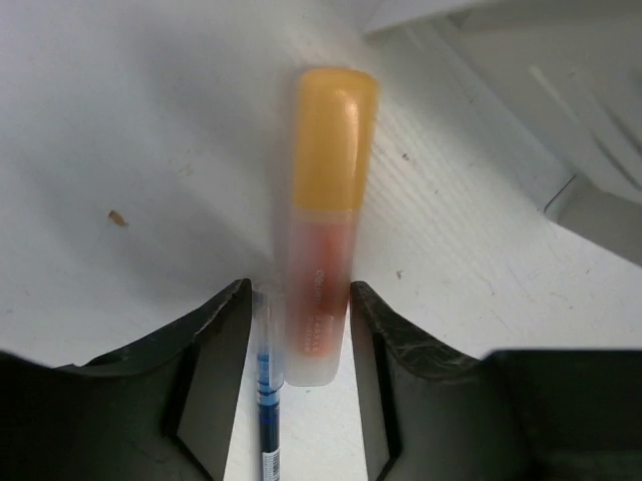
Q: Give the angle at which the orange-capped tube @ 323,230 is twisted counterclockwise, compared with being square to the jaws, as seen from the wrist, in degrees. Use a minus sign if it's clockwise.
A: -5
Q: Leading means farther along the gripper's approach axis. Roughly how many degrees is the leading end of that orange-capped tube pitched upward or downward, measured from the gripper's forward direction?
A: 64° up
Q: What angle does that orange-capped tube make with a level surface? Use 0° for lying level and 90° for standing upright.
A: 2°
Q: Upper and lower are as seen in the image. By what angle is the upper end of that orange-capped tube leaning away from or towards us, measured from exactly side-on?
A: 27° towards
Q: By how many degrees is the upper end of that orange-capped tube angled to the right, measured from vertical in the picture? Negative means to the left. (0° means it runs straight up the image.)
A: 5
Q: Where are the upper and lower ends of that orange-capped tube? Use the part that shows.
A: 338,69 and 308,386
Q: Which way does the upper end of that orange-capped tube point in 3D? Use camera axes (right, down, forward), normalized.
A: [0.08, -0.91, -0.41]
